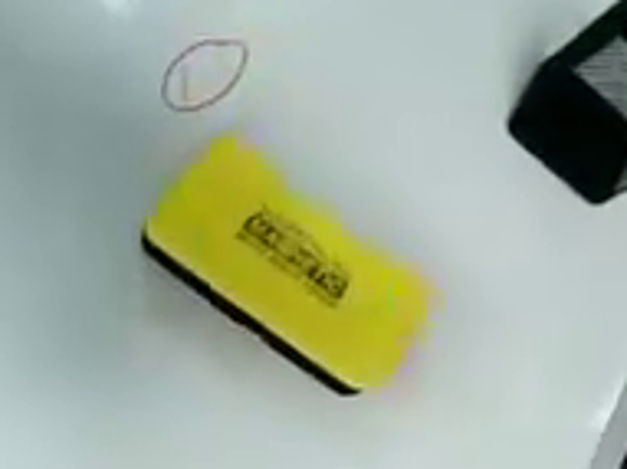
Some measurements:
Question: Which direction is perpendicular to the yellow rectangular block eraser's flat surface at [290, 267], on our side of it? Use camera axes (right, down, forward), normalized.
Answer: x=0.31, y=-0.34, z=-0.89

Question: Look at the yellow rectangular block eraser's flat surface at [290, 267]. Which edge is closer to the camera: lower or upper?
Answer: Lower.

